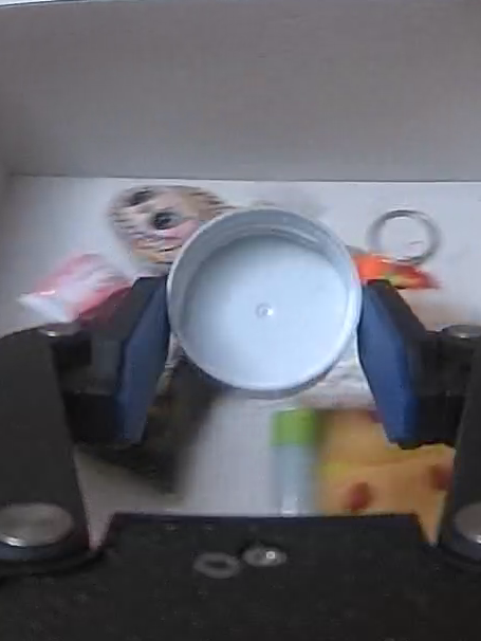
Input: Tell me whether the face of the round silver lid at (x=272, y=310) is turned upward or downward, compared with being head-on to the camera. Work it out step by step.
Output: Normal (right, down, forward): [-0.11, -0.21, -0.97]
Result: Upward
